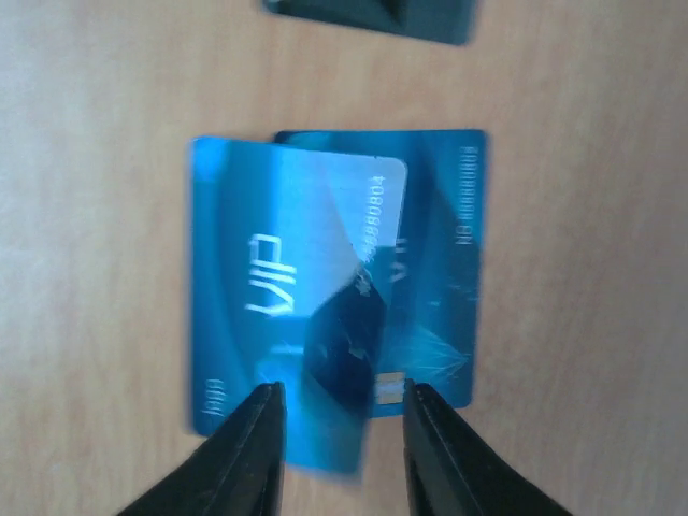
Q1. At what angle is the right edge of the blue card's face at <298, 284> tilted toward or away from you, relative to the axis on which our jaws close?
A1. Away from me by 7 degrees

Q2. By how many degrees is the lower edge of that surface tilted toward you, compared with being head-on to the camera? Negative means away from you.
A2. -19

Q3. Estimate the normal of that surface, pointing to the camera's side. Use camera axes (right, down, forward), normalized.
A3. (0.11, 0.26, -0.96)

